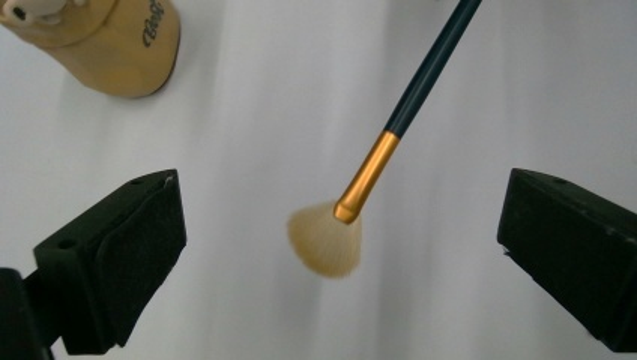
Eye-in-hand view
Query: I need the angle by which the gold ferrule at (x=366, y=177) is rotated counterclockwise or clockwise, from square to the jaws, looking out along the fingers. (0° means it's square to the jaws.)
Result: 31° clockwise
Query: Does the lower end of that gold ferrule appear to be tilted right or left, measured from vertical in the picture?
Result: Left
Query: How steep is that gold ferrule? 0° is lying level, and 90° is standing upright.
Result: 6°
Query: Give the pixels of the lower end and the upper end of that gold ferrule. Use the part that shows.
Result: (x=340, y=220) and (x=392, y=133)
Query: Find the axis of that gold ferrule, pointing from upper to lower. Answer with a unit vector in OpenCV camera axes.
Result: [-0.51, 0.86, 0.04]
